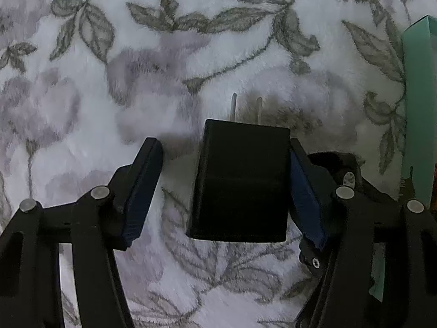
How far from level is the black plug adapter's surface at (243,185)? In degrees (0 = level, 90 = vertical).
5 degrees
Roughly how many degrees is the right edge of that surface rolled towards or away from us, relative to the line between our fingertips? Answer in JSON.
{"direction": "away", "degrees": 7}
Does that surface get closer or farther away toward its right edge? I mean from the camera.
farther away
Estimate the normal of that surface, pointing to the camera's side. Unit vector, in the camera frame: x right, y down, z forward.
x=0.13, y=-0.04, z=-0.99
